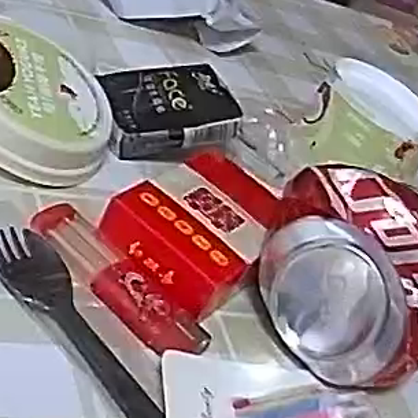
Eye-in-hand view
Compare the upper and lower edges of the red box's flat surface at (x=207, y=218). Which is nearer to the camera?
Lower.

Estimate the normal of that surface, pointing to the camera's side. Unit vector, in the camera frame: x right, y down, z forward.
(0.44, -0.74, -0.50)

